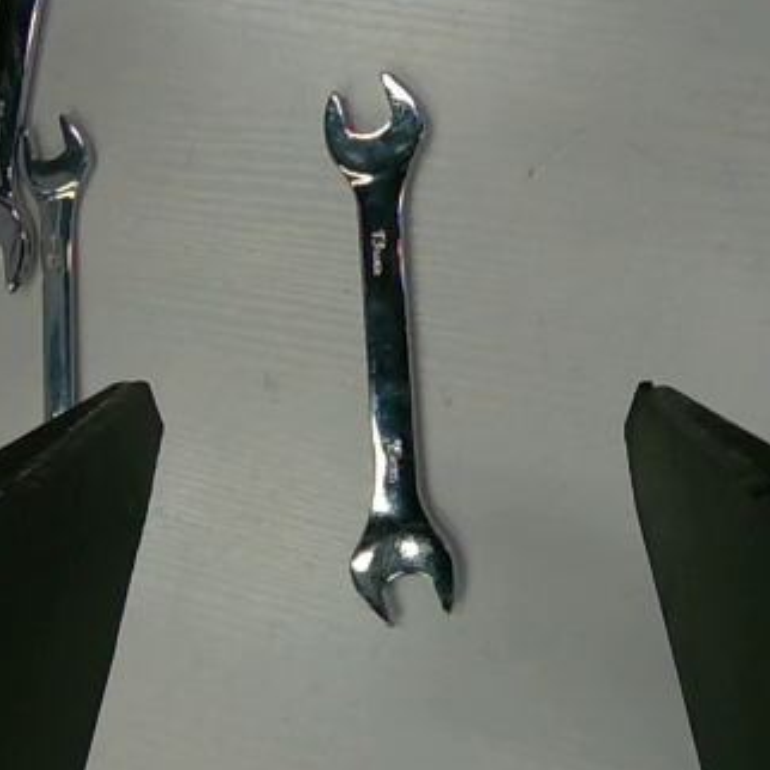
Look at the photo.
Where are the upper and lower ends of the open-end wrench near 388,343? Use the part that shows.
371,75 and 405,622
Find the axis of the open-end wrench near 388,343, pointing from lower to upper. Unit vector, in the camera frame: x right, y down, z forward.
(-0.06, -0.98, -0.18)
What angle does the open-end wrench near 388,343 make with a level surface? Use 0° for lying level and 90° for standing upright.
0 deg
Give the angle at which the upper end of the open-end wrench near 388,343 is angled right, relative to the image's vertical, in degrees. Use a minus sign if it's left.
-4
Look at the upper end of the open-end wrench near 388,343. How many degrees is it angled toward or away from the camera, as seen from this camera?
9 deg toward
